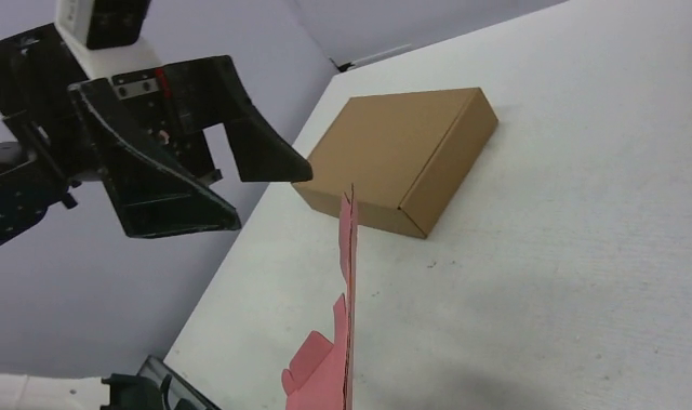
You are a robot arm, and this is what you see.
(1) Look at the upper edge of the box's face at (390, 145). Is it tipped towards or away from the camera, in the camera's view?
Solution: away
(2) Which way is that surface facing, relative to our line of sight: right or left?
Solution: left
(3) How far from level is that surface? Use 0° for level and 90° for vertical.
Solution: 3 degrees
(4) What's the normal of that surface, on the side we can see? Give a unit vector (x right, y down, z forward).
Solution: (-0.61, -0.49, -0.63)
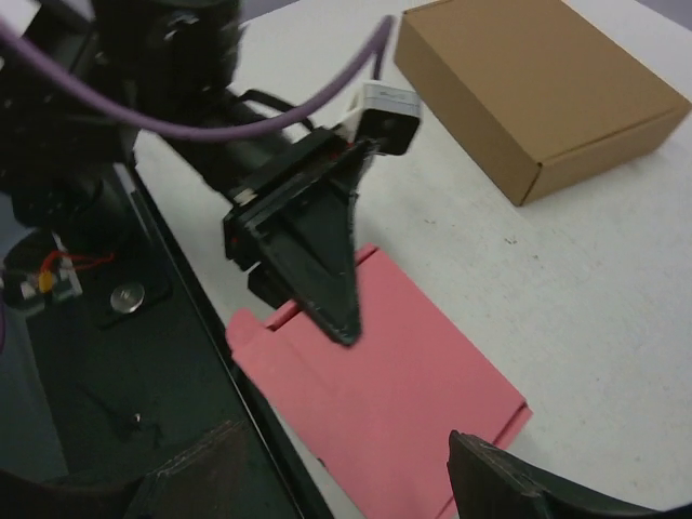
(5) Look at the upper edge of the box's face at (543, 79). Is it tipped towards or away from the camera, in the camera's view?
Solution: away
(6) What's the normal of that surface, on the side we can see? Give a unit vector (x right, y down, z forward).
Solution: (-0.04, -0.41, -0.91)
